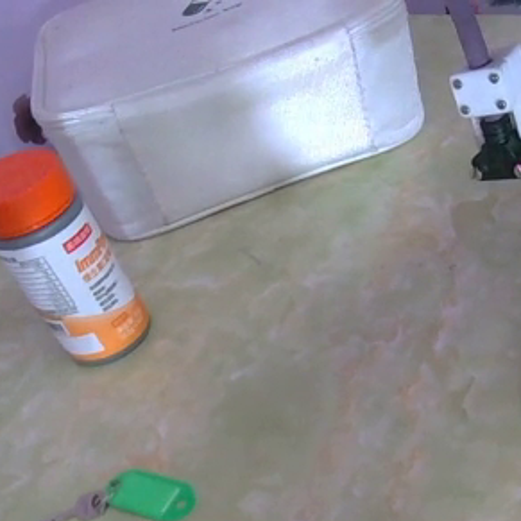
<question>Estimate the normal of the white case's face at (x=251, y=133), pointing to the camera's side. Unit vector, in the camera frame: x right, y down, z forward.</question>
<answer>[0.18, 0.49, -0.85]</answer>
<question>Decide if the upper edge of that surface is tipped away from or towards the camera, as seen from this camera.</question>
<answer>towards</answer>
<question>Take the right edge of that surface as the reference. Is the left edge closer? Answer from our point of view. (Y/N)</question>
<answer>Y</answer>
